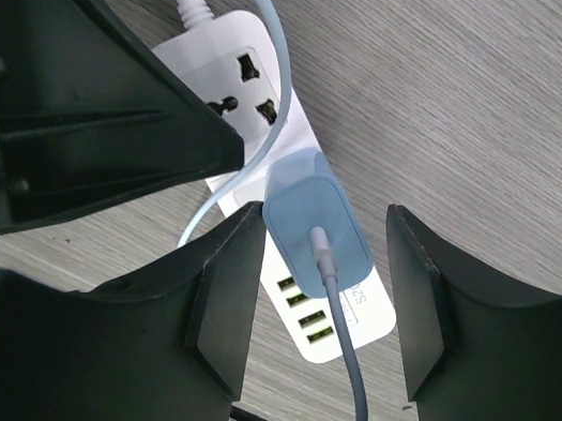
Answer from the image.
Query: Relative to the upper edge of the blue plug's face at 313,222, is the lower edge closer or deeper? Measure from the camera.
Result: deeper
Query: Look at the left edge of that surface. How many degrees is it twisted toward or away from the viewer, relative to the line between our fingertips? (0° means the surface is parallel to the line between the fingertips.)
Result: 2° toward
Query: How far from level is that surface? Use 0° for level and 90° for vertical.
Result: 4°
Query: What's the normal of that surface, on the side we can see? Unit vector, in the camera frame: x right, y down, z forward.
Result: x=-0.08, y=0.31, z=-0.95
